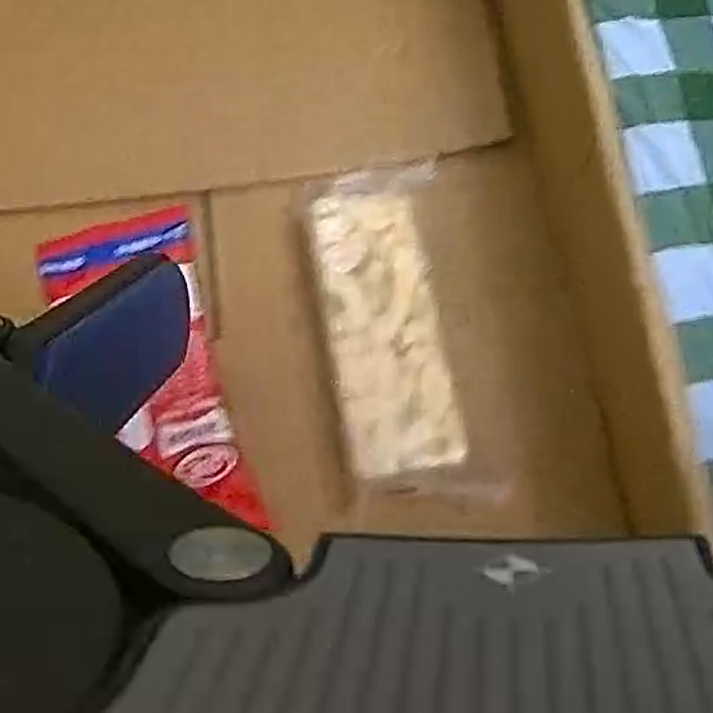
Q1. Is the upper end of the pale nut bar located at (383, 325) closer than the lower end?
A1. No.

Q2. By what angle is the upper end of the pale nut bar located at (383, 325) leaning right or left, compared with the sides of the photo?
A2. Left by 10°.

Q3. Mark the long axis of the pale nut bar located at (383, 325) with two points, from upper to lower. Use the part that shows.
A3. (357, 173) and (412, 476)

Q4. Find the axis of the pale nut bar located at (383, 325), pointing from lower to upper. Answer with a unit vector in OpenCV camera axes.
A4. (-0.15, -0.93, 0.34)

